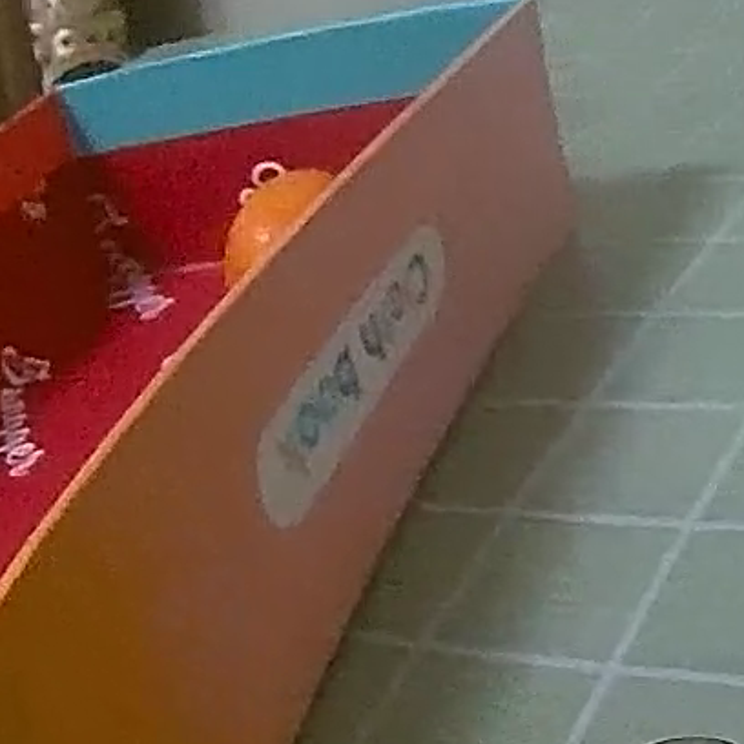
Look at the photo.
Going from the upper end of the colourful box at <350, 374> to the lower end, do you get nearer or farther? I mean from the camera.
Nearer

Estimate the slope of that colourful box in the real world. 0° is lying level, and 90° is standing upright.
2 deg

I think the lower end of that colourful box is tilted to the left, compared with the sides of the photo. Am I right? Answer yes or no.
Yes

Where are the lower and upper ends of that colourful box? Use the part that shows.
<264, 519> and <444, 233>

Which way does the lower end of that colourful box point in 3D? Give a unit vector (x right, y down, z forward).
x=-0.39, y=0.56, z=-0.73

